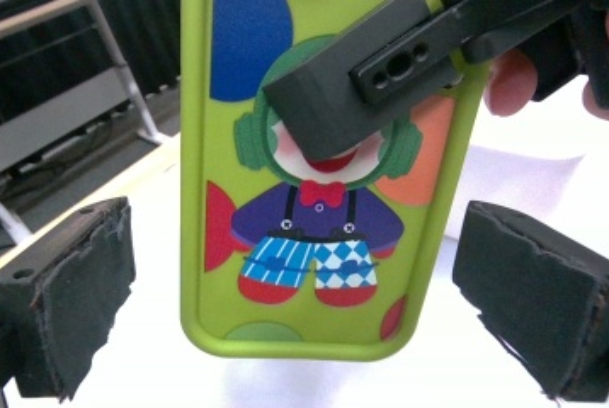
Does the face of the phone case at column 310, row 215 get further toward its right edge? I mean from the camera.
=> Yep
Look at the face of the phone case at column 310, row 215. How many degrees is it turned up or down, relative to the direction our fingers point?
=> Down by 4°
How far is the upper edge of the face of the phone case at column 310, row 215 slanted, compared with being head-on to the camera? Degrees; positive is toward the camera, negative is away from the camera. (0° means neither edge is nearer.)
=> 23
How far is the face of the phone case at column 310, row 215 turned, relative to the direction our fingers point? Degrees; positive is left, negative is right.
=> 0
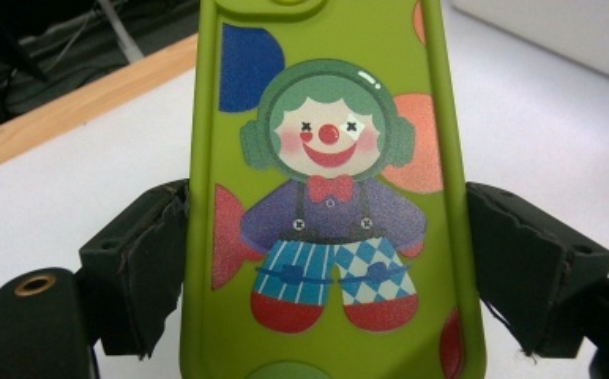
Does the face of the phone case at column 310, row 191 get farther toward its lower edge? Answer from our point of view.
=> Nope
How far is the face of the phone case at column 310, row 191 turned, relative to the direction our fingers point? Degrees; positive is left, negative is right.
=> -1
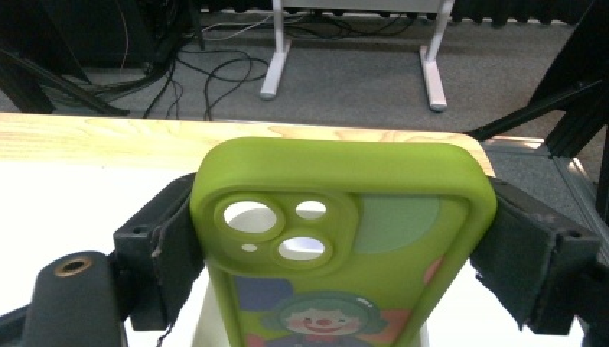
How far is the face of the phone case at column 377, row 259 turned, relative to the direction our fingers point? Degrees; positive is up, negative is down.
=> -19
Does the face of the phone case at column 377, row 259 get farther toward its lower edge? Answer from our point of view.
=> Yep
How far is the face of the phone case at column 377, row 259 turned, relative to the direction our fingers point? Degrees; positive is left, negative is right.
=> -1
